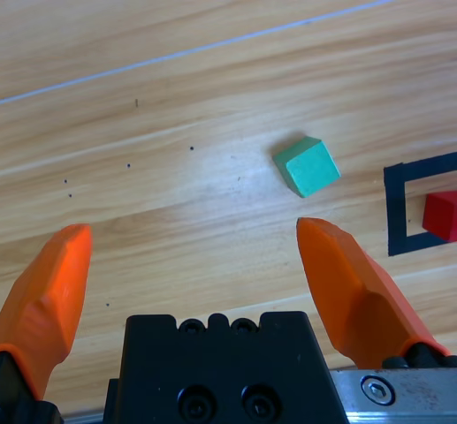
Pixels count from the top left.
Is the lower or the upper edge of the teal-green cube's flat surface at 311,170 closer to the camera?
Upper
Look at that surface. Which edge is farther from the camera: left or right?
Right
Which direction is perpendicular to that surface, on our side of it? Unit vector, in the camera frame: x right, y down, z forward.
[0.11, 0.27, -0.96]
